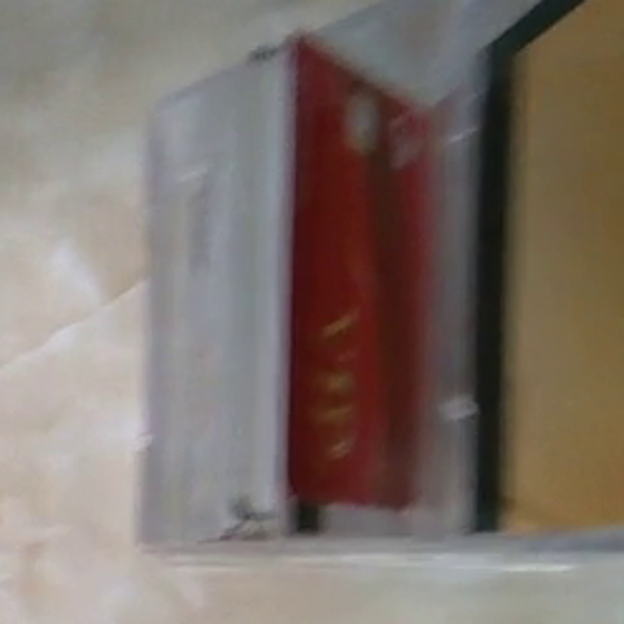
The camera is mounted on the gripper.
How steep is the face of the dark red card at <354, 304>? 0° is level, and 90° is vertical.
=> 68°
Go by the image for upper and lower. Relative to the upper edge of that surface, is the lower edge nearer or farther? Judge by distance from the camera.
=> nearer
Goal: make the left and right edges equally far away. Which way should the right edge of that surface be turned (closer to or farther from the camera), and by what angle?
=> turn it 53° closer to the camera
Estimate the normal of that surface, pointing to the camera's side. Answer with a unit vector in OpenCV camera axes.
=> x=0.76, y=-0.20, z=-0.62
